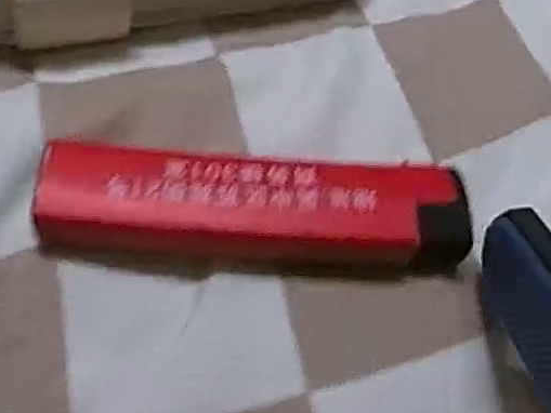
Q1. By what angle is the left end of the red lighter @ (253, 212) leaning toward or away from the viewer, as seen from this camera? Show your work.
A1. Ends: left (34, 188); right (473, 223)
Axis, right to left (right, down, forward): x=-0.99, y=-0.08, z=-0.13
Result: Toward the viewer by 6°

